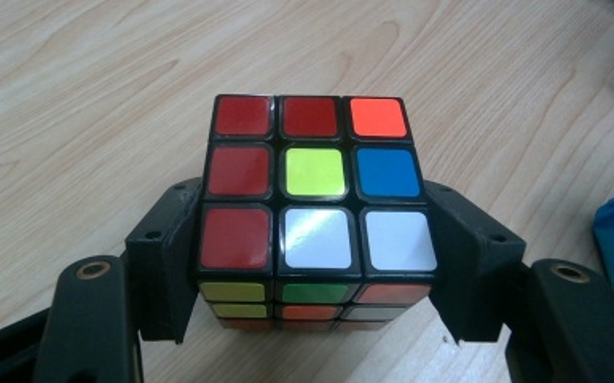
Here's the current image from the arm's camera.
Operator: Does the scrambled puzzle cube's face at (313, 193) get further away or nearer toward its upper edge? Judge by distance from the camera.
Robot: further away
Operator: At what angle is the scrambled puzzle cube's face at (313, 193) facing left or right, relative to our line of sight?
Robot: right by 7 degrees
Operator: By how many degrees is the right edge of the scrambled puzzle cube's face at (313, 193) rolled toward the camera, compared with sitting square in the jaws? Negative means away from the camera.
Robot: -1
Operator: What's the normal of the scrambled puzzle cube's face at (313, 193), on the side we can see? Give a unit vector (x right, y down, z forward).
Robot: (0.09, -0.46, -0.88)
